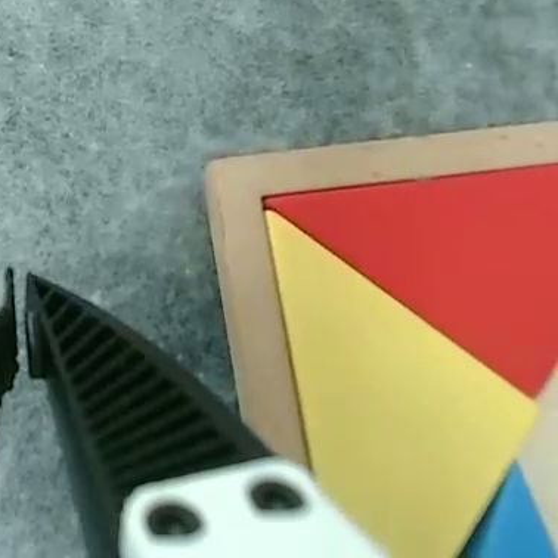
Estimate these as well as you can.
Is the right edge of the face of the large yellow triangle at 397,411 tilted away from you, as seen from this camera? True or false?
True
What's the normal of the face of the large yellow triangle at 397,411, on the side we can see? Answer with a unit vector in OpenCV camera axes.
(0.36, -0.02, -0.93)
